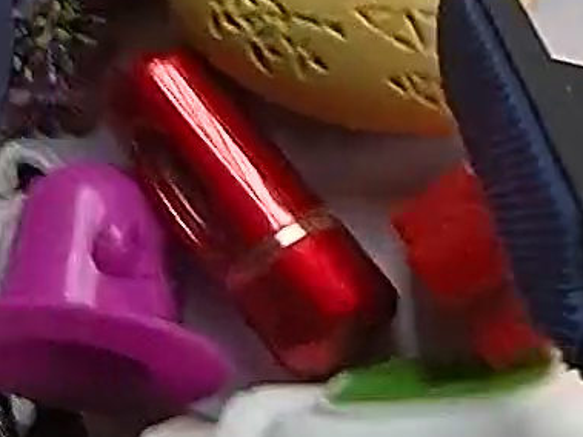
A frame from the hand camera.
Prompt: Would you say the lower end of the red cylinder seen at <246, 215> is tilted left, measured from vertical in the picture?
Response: no

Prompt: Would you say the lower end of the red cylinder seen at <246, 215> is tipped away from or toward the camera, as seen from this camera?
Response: toward the camera

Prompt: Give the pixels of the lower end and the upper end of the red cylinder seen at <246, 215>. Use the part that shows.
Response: <359, 366> and <140, 59>

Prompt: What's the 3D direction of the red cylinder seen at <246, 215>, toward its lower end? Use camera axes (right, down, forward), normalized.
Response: x=0.56, y=0.79, z=-0.24

